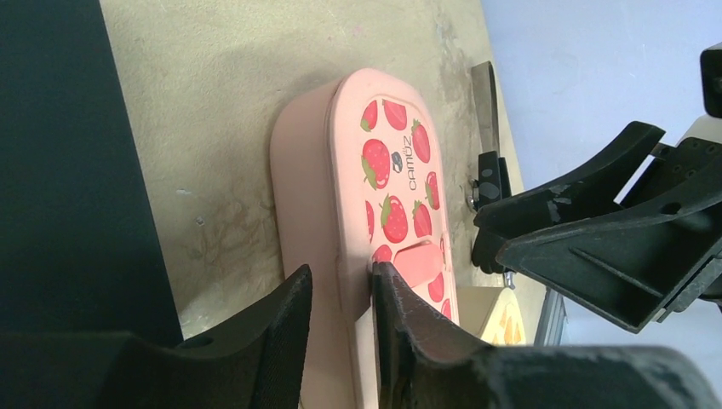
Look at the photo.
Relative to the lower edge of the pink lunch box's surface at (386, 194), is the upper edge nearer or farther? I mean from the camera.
farther
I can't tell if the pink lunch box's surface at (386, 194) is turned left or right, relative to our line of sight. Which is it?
right
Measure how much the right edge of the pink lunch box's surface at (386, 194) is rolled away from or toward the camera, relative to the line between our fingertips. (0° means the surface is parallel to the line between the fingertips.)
51° away from the camera
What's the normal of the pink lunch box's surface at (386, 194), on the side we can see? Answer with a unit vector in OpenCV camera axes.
[0.78, -0.11, -0.62]
